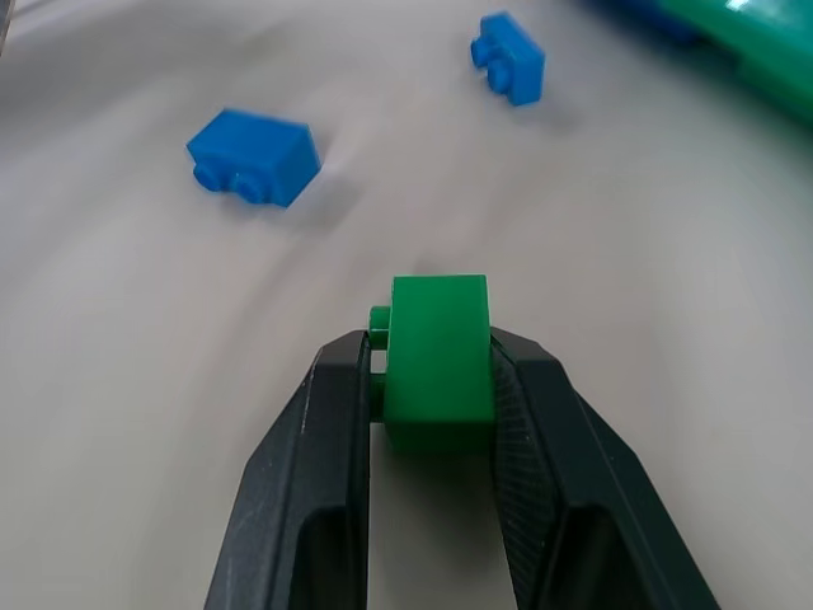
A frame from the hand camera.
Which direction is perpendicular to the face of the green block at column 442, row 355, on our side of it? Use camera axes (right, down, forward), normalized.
[-0.13, -0.57, -0.81]
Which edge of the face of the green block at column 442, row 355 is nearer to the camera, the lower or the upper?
Lower.
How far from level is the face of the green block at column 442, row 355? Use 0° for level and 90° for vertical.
2°.
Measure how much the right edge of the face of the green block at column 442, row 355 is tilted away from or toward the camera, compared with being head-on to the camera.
4° toward.
